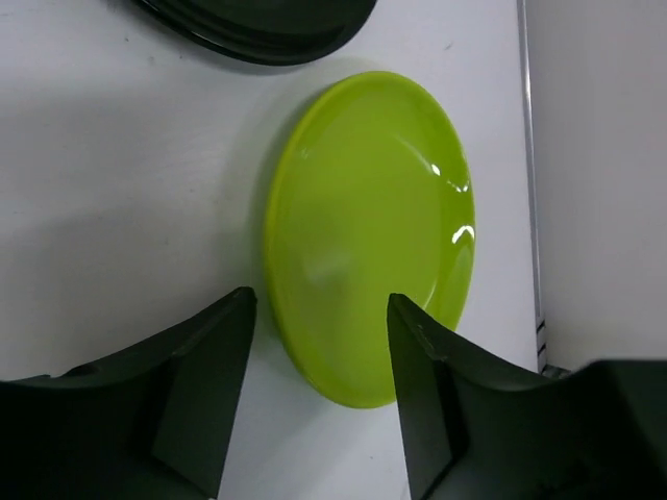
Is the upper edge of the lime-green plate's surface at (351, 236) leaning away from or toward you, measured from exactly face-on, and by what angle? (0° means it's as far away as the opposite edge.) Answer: Toward me by 3 deg
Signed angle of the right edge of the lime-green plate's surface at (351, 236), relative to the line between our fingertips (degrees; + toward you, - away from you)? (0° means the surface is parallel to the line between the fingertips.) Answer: -46
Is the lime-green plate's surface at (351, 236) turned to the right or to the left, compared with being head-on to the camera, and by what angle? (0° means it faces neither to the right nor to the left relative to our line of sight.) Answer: To the right by 49 deg
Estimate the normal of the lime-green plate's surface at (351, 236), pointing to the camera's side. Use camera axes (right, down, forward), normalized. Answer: (0.72, 0.06, -0.69)
